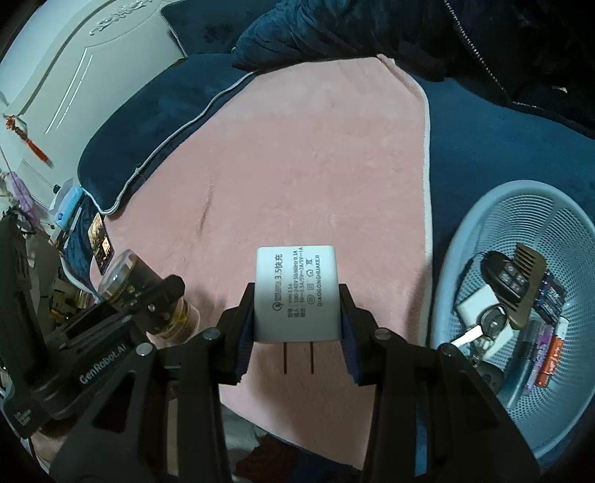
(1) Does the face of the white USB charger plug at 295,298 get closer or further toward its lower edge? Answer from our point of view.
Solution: closer
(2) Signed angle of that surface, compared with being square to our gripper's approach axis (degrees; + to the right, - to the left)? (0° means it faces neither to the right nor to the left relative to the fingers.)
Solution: -3
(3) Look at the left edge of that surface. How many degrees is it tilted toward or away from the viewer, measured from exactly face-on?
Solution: 2° away
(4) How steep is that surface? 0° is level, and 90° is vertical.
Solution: 14°
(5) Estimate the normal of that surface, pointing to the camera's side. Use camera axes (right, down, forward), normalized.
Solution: [-0.02, -0.42, -0.91]
